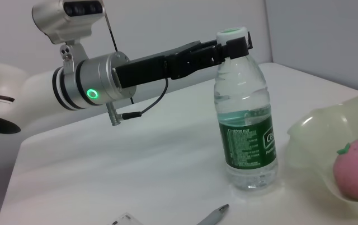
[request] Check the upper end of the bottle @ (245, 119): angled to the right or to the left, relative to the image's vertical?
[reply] left
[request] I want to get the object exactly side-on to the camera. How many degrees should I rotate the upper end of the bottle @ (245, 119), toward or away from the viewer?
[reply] turn it 17 deg away from the viewer
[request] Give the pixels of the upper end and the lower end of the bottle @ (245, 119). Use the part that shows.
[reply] (235, 50) and (256, 189)
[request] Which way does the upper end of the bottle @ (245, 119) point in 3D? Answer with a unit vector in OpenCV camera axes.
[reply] [-0.19, -0.96, -0.23]
